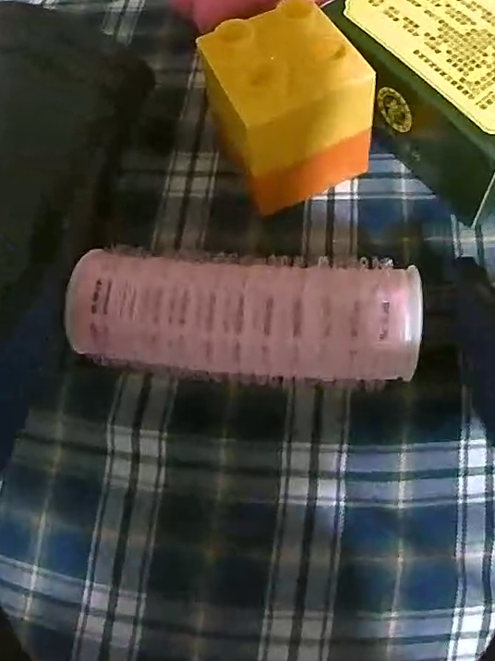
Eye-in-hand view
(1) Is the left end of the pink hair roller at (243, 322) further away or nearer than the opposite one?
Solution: Further away
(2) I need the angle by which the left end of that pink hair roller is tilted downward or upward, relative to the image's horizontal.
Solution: Up by 3 degrees
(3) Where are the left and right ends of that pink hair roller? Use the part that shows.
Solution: (65, 305) and (422, 325)
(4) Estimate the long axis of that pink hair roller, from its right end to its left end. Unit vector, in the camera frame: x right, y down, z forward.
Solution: x=-0.99, y=-0.06, z=0.13
